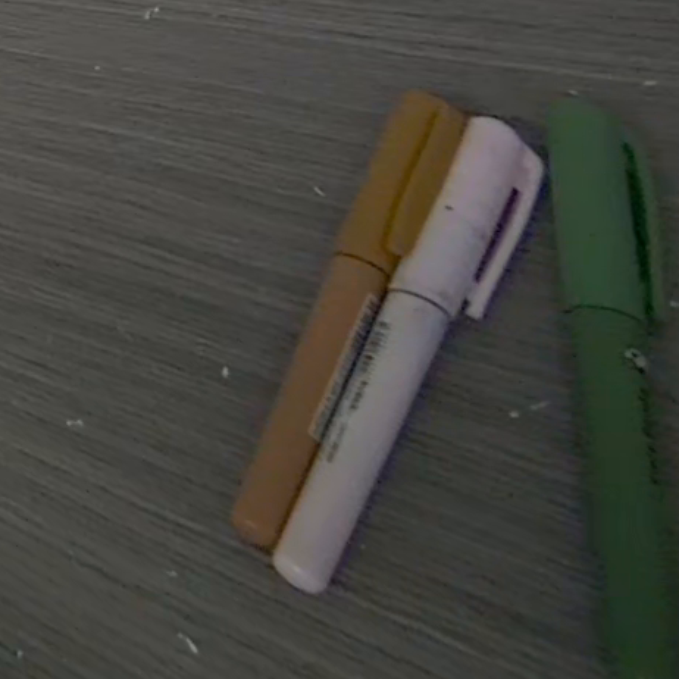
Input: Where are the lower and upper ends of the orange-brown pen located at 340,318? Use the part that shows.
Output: 243,538 and 438,97
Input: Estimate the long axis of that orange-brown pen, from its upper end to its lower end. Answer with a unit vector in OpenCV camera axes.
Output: x=-0.40, y=0.85, z=-0.35
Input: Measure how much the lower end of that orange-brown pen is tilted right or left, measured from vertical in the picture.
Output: 24 degrees left
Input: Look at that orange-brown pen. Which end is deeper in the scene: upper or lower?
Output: upper
